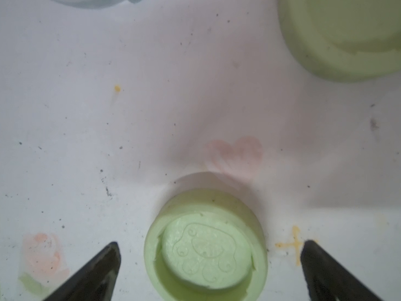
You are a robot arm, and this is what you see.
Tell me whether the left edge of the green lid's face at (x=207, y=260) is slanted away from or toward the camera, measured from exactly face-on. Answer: Away.
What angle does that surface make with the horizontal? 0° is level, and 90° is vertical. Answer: 1 degree.
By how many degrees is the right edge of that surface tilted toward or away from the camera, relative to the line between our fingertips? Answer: Toward by 9 degrees.
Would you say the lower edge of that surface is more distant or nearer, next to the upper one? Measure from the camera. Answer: More distant.
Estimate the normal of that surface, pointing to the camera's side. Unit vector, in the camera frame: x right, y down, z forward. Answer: x=-0.21, y=0.19, z=-0.96
